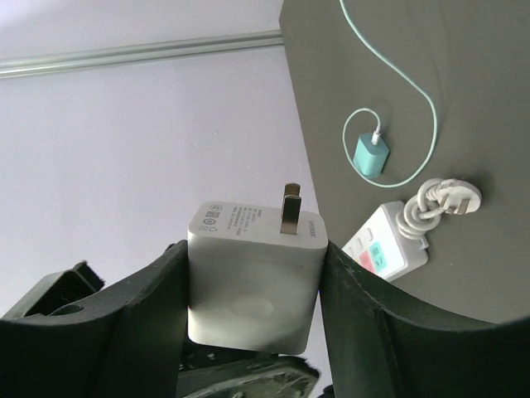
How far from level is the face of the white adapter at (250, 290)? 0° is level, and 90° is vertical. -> 74°
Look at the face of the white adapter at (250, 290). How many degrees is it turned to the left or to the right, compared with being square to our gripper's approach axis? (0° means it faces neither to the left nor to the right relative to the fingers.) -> 5° left
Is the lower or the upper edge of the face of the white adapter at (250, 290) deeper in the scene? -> lower
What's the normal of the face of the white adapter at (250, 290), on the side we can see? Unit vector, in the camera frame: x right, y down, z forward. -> [-0.07, 0.39, -0.92]
